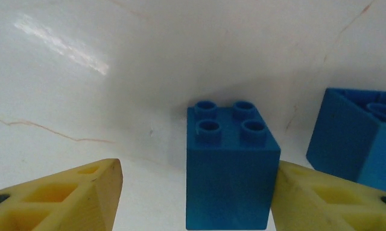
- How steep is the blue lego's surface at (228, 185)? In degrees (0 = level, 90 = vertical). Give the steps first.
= Normal (right, down, forward): x=0.02, y=0.49, z=-0.87
Up: x=0.02, y=0.47, z=-0.88
Result: 1 degree
